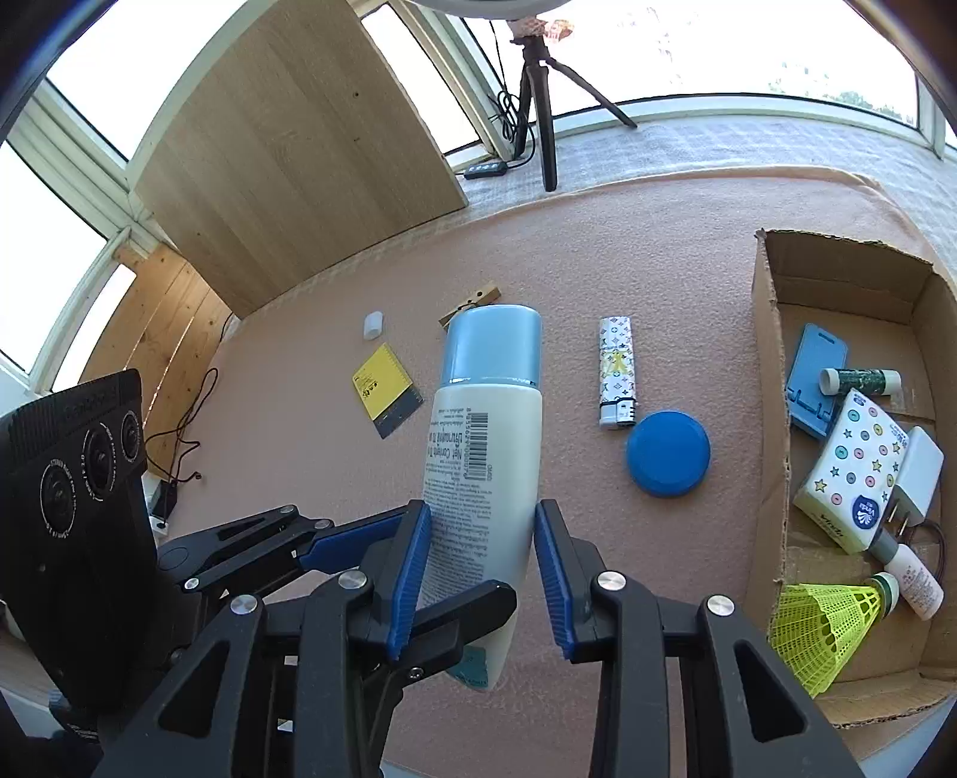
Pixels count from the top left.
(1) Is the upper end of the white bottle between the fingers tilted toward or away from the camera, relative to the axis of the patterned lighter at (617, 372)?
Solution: Toward the camera.
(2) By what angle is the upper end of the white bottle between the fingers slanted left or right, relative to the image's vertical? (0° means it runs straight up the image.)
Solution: Right by 3 degrees.
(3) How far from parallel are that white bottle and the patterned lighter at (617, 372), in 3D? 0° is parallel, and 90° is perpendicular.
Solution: 15 degrees.
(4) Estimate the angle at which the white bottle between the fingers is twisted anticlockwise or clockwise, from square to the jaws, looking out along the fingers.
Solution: Clockwise by 3 degrees.
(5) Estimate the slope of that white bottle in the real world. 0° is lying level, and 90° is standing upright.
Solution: 15 degrees.
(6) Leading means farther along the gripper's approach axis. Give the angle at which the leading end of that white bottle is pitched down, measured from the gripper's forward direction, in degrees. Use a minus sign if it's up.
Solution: -66
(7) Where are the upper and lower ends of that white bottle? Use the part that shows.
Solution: (490, 303) and (476, 612)
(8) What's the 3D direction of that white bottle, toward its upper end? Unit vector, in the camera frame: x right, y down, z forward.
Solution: x=0.05, y=-0.97, z=0.23
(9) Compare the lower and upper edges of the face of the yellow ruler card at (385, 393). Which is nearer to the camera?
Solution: The lower edge.
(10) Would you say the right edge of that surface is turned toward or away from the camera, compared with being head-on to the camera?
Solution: Toward the camera.
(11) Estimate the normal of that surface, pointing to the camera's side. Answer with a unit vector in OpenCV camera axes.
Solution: x=-0.43, y=-0.47, z=-0.77
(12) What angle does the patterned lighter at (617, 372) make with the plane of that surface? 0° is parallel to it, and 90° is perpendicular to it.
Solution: 1 degree.
